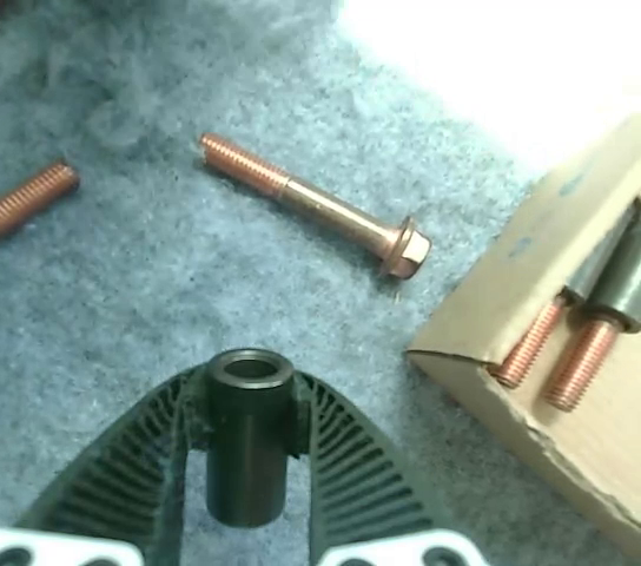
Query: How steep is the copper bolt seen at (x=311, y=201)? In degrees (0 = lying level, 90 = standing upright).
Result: 5 deg
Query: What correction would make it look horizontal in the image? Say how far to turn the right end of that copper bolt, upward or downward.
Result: Turn it 28 deg upward
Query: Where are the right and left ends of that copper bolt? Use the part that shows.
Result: (x=423, y=261) and (x=199, y=141)
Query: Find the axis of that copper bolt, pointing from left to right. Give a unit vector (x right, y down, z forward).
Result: (0.88, 0.48, 0.03)
